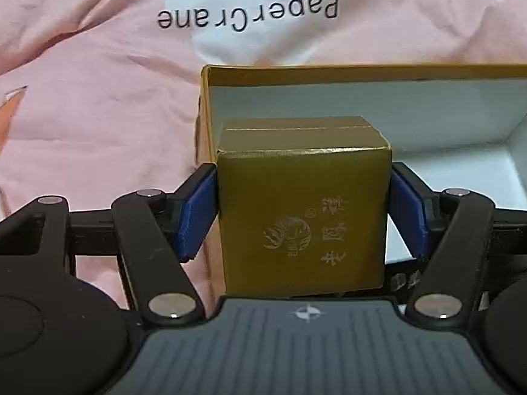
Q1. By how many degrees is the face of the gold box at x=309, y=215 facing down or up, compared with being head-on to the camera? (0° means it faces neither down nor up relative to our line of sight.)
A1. 23 degrees down.

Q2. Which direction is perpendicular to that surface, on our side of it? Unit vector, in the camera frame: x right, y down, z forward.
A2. [-0.03, 0.35, -0.94]

